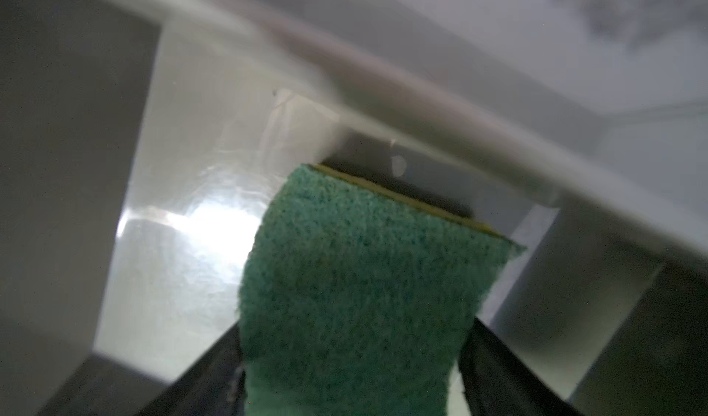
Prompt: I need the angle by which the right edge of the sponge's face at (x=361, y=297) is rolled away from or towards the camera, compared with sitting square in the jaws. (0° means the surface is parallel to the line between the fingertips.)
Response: 0 degrees

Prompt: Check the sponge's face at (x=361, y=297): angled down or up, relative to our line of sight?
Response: down

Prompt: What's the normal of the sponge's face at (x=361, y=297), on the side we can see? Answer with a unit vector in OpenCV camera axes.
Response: (-0.01, 0.19, -0.98)

